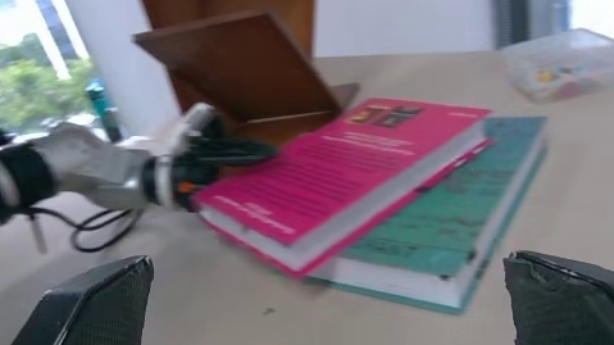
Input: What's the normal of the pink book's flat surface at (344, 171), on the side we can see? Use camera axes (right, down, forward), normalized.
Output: (-0.24, -0.87, -0.44)
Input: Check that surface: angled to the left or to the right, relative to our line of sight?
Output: left
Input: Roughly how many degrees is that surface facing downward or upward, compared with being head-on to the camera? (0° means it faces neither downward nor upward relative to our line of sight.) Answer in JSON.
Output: {"direction": "up", "degrees": 63}
